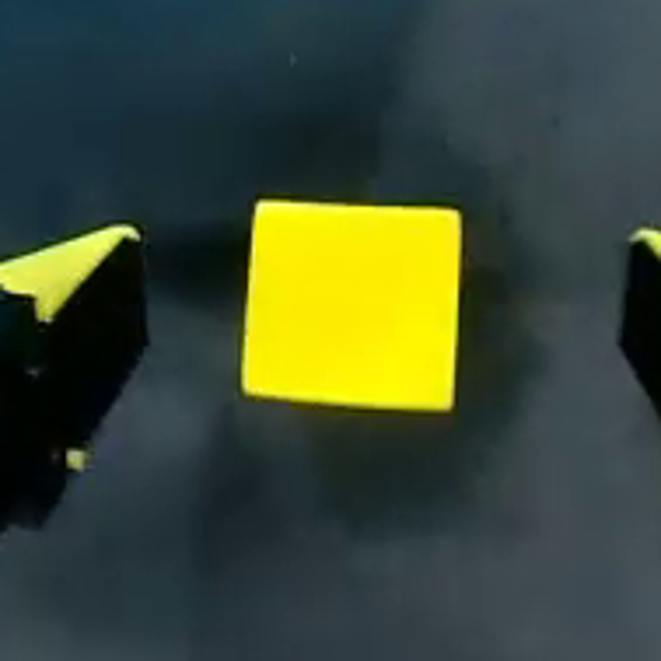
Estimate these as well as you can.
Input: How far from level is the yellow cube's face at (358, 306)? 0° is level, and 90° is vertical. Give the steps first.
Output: Normal (right, down, forward): [-0.14, 0.01, -0.99]
Up: [-0.15, 0.03, -0.99]
Result: 1 degree.
